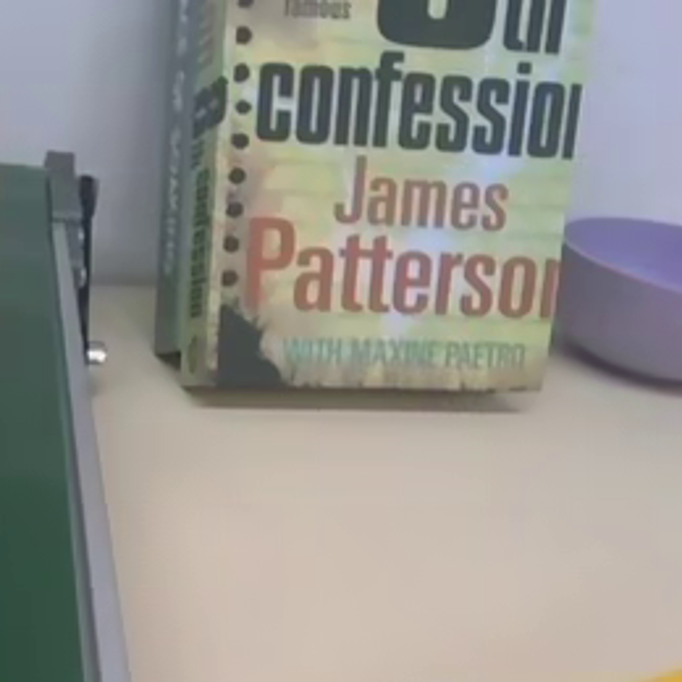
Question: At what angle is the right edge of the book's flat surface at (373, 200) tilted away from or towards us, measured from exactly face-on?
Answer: away by 28 deg

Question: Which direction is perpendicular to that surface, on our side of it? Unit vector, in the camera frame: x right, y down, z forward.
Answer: [0.45, 0.00, -0.89]

